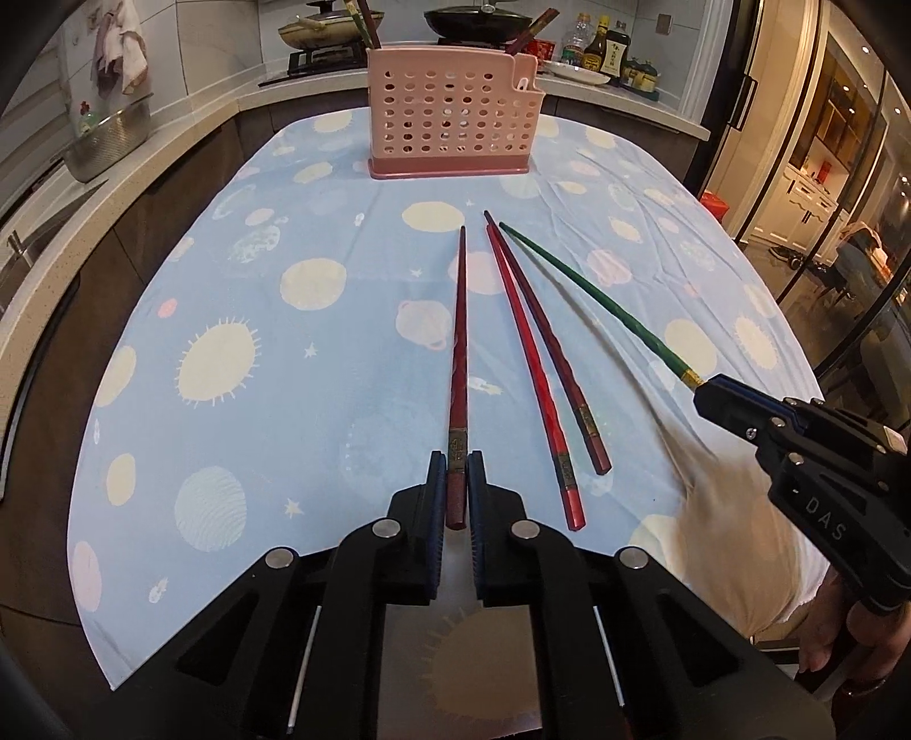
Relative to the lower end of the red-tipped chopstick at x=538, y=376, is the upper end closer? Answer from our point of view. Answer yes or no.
no
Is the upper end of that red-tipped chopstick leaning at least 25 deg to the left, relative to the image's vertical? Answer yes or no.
no
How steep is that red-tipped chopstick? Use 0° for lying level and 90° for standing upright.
1 deg
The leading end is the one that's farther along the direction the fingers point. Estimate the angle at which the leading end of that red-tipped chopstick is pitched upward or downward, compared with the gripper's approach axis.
up by 40 deg
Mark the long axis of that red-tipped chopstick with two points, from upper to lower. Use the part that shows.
x=487, y=225 and x=578, y=530
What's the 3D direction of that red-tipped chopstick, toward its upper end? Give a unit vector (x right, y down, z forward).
(-0.12, -0.82, 0.56)
